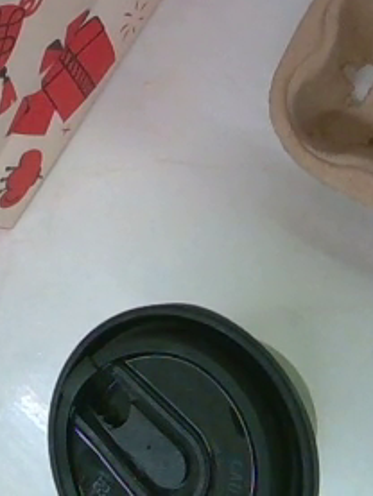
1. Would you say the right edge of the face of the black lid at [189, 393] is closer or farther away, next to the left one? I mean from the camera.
closer
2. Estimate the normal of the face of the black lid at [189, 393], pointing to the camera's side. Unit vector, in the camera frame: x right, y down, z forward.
(-0.25, -0.09, -0.97)
